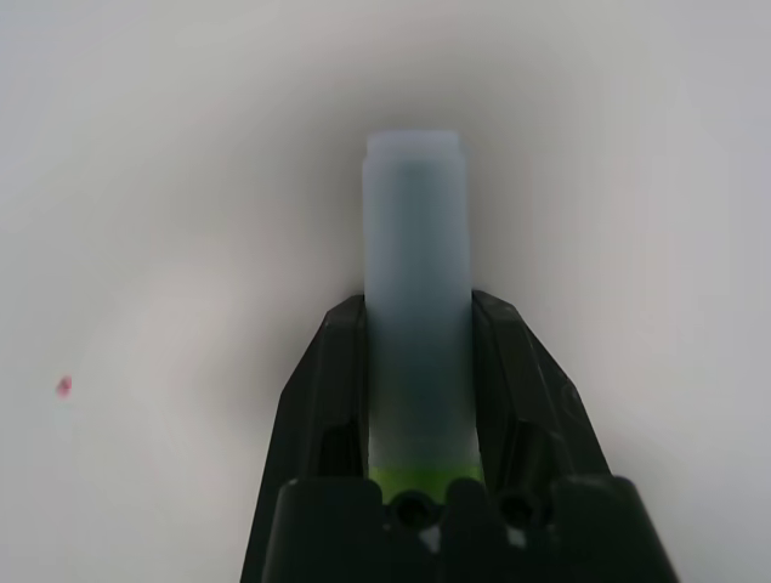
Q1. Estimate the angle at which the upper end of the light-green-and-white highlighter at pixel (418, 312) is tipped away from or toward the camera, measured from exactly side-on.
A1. 3 deg away from the camera

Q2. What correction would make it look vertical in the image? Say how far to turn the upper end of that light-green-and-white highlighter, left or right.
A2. turn it 2 deg right

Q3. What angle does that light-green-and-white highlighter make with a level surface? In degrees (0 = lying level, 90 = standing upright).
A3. 4 deg

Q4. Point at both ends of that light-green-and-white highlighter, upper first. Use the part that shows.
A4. (413, 130) and (422, 499)

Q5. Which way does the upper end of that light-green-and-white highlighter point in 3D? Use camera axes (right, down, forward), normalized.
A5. [-0.02, -1.00, 0.09]

